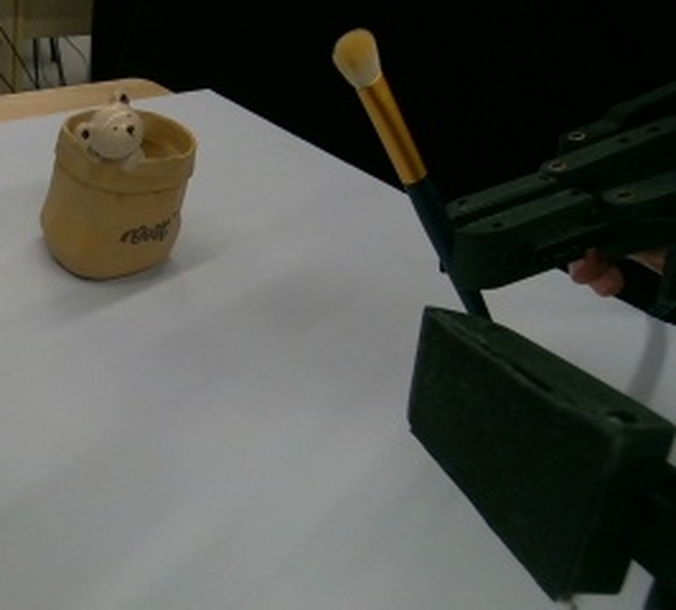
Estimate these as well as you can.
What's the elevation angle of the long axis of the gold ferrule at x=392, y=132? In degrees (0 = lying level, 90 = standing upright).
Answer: 43 degrees
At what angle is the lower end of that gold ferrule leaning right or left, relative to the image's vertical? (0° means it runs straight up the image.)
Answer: 27 degrees right
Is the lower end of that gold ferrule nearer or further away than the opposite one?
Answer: further away
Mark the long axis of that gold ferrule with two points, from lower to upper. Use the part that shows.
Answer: x=417, y=182 and x=366, y=82
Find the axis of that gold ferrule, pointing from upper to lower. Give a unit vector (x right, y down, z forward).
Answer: x=0.42, y=0.67, z=0.61
